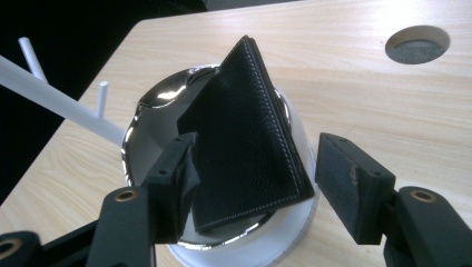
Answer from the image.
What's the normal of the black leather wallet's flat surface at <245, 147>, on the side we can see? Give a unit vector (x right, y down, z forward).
[-0.76, -0.05, -0.65]
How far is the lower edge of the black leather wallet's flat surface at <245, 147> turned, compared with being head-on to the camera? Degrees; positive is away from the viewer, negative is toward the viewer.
-1
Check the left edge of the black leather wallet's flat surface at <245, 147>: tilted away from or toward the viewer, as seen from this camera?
away from the viewer
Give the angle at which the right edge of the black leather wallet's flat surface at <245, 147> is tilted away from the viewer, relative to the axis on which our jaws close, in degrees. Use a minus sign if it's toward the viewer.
-50
